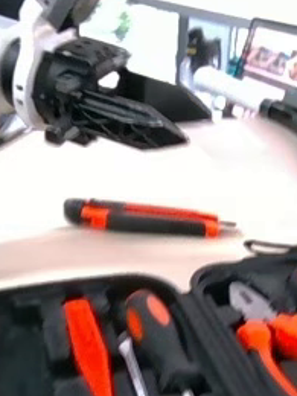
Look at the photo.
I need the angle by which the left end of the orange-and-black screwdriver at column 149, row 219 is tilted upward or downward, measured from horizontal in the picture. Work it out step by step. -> Ends: left column 64, row 210; right column 235, row 227
Result: 6° up
